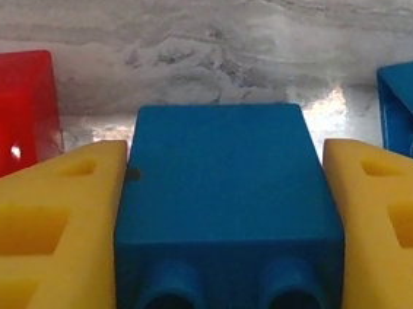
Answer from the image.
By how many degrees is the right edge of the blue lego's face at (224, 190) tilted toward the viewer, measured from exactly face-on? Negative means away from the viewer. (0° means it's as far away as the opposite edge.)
-1
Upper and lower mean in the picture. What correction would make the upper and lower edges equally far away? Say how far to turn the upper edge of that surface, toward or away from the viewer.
Turn it toward the viewer by 55 degrees
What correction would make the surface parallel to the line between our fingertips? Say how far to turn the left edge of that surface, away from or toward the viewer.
Turn it away from the viewer by 1 degree
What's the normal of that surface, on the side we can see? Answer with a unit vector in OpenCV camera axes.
[0.00, -0.85, -0.53]
